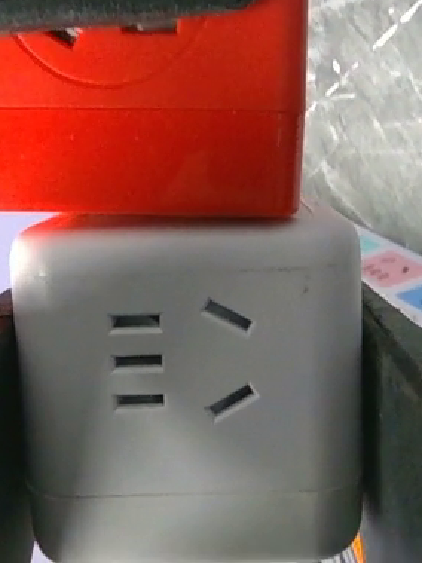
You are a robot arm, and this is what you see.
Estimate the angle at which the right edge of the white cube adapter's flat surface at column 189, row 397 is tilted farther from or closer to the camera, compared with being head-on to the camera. closer by 3 degrees
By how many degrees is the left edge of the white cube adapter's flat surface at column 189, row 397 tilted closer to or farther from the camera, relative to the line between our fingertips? closer by 1 degree
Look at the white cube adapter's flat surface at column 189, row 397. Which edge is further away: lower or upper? lower
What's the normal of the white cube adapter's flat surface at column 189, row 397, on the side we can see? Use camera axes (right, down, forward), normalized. (-0.03, 0.19, -0.98)
